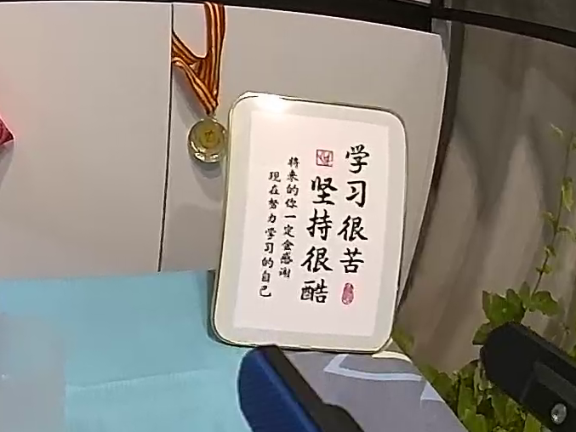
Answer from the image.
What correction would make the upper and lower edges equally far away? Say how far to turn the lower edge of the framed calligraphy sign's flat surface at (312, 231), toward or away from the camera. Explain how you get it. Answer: Normal (right, down, forward): (0.21, -0.04, -0.98)
Result: Turn it 1° away from the camera
